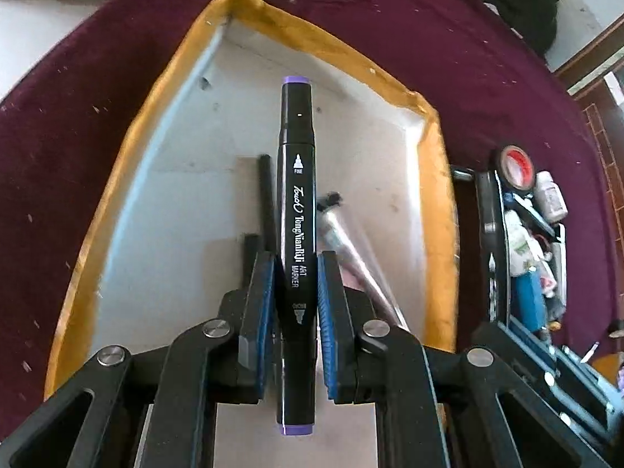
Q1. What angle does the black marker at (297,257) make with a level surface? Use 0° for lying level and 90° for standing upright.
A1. 5°

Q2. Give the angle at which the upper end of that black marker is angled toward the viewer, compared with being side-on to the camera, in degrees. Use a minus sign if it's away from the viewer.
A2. -12

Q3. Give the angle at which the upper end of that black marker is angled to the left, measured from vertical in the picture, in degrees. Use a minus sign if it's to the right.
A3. 0

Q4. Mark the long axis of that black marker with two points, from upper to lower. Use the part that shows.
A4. (296,76) and (296,435)

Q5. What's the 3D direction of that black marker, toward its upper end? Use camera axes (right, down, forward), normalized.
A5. x=-0.01, y=-0.98, z=0.22

